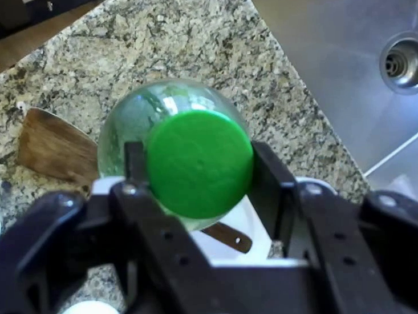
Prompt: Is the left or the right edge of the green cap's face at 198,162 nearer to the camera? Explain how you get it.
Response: Normal (right, down, forward): x=0.18, y=0.08, z=-0.98
Result: the left edge

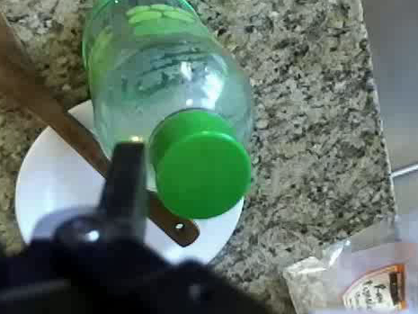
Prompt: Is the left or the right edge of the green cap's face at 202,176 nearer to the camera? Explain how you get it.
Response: Normal (right, down, forward): x=0.18, y=0.42, z=-0.89
Result: the left edge

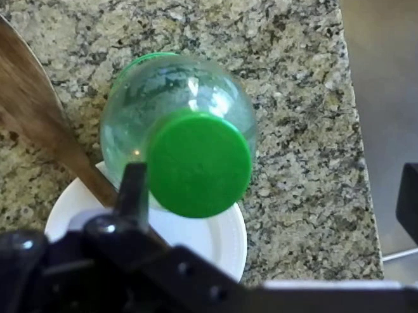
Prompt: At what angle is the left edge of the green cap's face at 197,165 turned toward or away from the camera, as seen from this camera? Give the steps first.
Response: Normal (right, down, forward): x=0.14, y=0.22, z=-0.97
Result: toward the camera by 7°

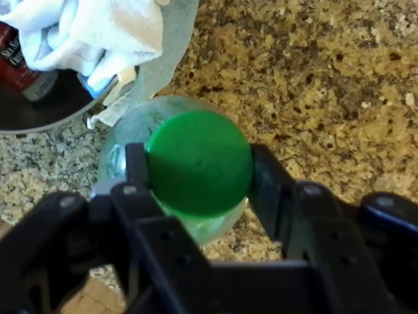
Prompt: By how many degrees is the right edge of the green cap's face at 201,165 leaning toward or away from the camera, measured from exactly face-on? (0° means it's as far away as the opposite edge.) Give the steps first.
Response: Normal (right, down, forward): x=0.26, y=-0.20, z=-0.94
Result: away from the camera by 14°

